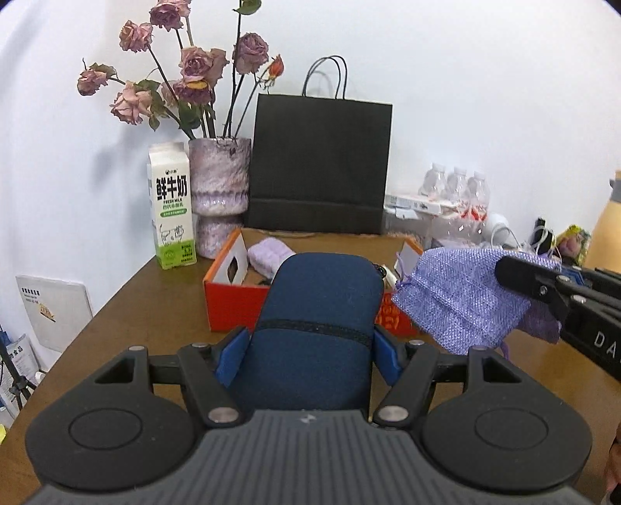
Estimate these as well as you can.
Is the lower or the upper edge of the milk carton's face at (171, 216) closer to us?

Upper.

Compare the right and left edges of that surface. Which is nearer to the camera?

Left.

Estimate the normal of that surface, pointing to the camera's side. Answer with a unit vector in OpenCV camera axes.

(0.61, 0.30, -0.73)

